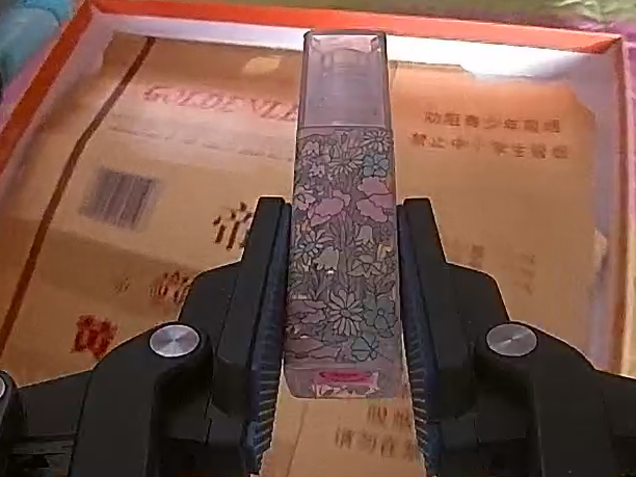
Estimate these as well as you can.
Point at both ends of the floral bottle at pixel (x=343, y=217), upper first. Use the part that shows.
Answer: (x=344, y=32) and (x=342, y=400)
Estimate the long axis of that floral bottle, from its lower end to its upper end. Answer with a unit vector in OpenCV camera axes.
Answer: [0.03, -0.90, 0.44]
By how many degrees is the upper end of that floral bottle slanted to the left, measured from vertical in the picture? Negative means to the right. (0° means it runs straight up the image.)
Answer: 0
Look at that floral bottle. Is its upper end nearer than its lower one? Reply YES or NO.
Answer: NO
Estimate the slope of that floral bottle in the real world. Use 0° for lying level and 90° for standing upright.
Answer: 0°
